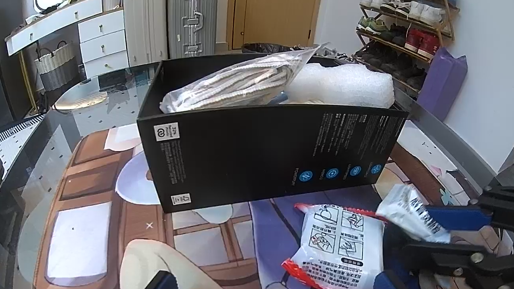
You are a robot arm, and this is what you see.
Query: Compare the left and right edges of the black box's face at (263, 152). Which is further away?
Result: The right edge
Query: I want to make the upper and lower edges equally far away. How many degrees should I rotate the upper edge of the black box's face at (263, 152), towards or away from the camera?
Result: Turn it away from the camera by 38°
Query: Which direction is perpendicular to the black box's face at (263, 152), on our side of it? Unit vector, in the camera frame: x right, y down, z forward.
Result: x=0.23, y=0.57, z=-0.79
